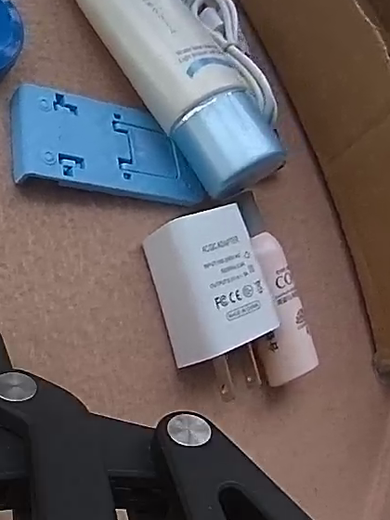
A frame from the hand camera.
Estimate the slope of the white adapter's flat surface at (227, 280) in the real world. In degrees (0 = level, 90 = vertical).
1 degree.
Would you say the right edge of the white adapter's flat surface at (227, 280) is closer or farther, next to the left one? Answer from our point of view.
Farther.
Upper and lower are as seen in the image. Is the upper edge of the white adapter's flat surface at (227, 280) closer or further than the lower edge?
Further.
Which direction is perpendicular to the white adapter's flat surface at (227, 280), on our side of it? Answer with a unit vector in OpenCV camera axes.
x=0.57, y=-0.32, z=-0.76
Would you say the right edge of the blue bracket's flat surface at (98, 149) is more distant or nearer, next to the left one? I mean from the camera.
More distant.
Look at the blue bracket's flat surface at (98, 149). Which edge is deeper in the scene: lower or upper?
Upper.
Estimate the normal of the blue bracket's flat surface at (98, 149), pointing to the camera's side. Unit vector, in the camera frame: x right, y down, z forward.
x=0.63, y=-0.34, z=-0.70
